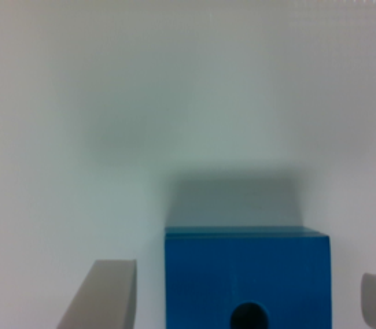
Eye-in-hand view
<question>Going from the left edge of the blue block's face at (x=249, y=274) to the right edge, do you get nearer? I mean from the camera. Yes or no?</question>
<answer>no</answer>
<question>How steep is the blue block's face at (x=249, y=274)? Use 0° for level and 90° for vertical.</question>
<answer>2°</answer>
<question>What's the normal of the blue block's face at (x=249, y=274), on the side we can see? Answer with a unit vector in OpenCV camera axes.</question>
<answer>[0.09, -0.02, -1.00]</answer>
